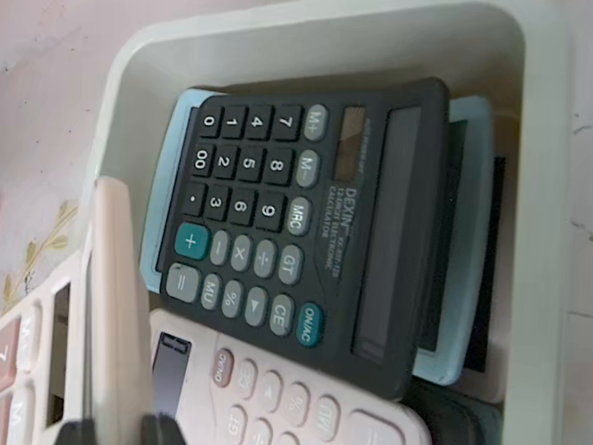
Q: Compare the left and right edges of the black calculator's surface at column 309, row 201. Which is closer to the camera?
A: The right edge
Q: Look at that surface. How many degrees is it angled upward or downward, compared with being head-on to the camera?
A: 15° upward
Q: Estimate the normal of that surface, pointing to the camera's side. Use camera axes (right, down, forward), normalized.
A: x=-0.52, y=-0.20, z=-0.83
